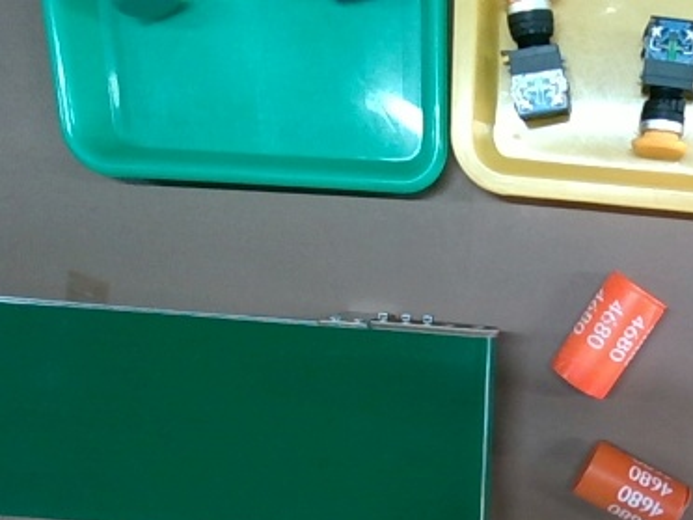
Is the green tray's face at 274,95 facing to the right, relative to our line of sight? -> no
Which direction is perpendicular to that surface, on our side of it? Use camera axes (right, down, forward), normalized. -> (-0.32, 0.02, -0.95)
